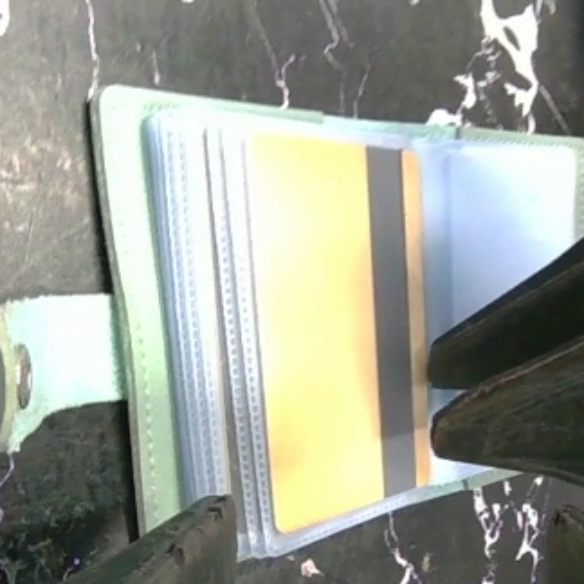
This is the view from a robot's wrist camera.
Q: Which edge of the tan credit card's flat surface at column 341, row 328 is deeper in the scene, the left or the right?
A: the right edge
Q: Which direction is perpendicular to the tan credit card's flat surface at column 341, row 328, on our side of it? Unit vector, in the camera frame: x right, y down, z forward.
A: (0.56, -0.01, -0.83)
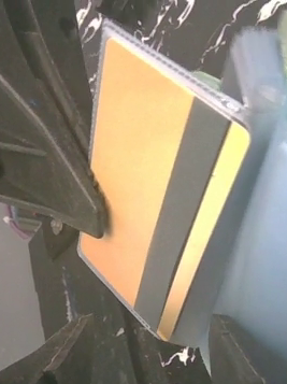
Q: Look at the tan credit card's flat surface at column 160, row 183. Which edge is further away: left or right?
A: the left edge
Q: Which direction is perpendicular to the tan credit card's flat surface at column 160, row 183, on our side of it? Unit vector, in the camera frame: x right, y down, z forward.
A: (-0.77, 0.23, -0.60)
